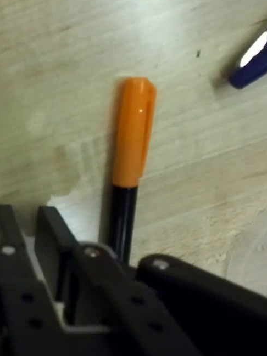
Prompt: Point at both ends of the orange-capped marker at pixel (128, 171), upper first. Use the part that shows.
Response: (141, 78) and (115, 261)

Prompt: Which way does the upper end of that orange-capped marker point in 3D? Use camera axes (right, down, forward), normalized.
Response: x=0.12, y=-0.95, z=-0.30

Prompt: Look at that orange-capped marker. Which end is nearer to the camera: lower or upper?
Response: Upper.

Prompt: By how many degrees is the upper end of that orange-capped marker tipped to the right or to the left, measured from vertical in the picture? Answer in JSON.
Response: {"direction": "right", "degrees": 8}

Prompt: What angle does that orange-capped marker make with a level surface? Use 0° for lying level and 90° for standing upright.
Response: 0°.

